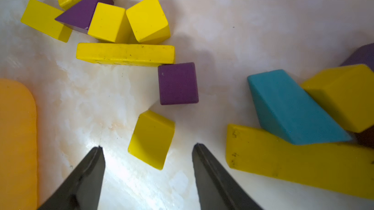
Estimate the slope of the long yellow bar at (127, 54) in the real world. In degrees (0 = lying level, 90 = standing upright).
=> 0°
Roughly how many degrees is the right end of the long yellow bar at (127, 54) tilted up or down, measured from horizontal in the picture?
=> down by 2°
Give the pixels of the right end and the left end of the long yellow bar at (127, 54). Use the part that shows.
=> (174, 56) and (76, 53)
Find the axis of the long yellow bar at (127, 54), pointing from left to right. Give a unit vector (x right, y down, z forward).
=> [1.00, 0.07, 0.03]
